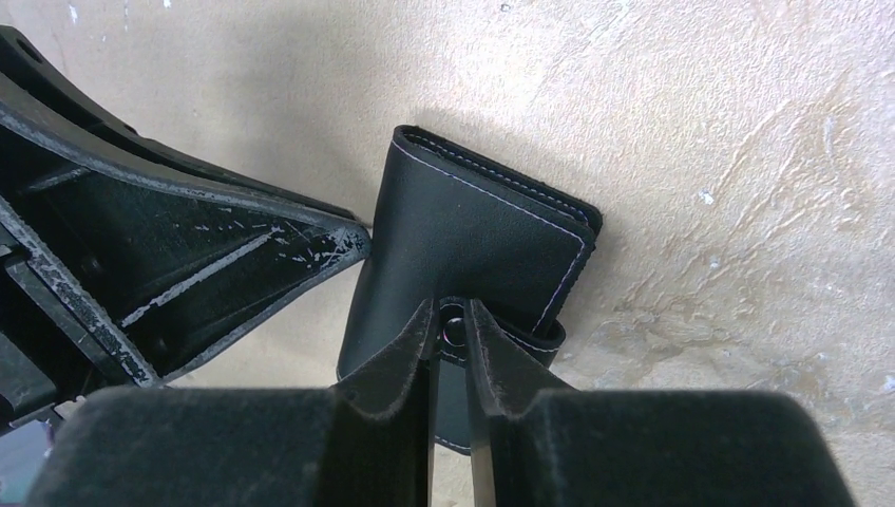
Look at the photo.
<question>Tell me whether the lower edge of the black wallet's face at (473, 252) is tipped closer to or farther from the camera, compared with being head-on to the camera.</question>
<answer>Farther from the camera</answer>
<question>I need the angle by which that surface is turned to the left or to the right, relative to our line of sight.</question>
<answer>To the left by 18 degrees</answer>
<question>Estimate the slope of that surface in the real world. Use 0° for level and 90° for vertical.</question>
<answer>8 degrees</answer>
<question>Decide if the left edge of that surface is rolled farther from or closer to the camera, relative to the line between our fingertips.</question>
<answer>Farther from the camera</answer>
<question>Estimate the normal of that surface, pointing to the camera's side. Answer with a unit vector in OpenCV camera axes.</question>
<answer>x=-0.34, y=0.28, z=-0.90</answer>
